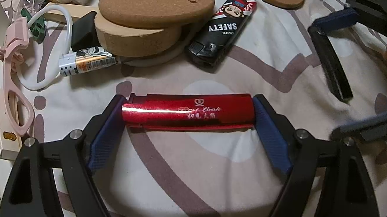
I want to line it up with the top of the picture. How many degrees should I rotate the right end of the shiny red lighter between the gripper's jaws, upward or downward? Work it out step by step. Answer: Ends: right (254, 111); left (121, 109)
Result: Turn it 1° upward.
